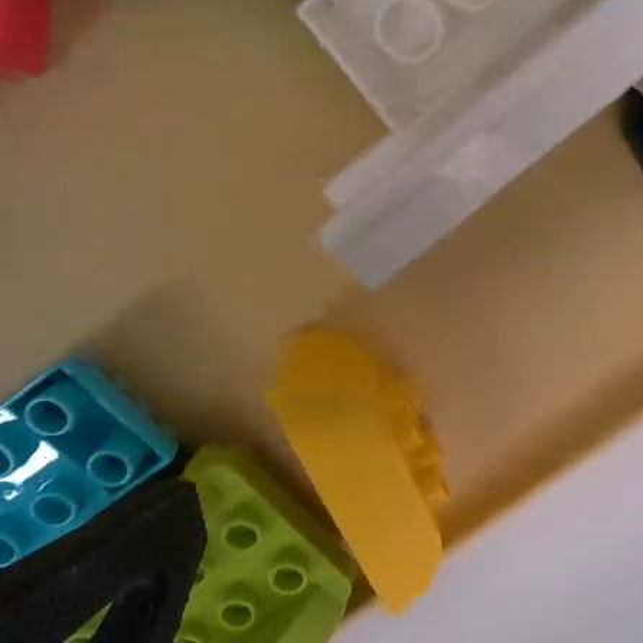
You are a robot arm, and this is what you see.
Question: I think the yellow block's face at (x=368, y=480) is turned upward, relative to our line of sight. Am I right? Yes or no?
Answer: no

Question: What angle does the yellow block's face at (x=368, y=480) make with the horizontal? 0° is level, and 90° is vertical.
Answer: 2°

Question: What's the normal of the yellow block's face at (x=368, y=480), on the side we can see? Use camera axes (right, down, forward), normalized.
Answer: (-0.15, 0.29, -0.94)

